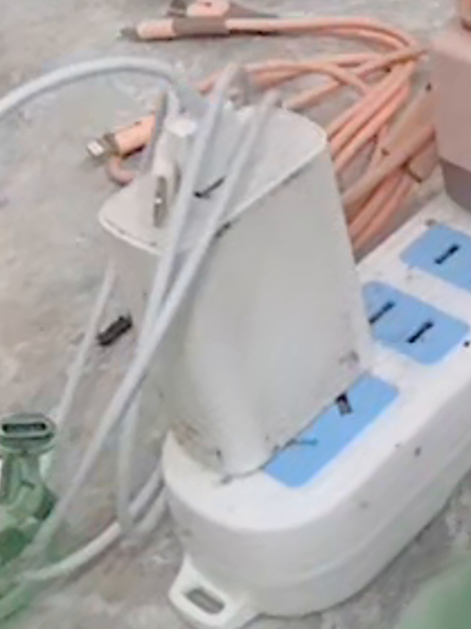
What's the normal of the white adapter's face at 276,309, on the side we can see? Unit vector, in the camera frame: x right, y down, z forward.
[0.64, 0.37, -0.68]
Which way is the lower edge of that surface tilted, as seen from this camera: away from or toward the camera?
away
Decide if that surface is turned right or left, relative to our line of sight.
right
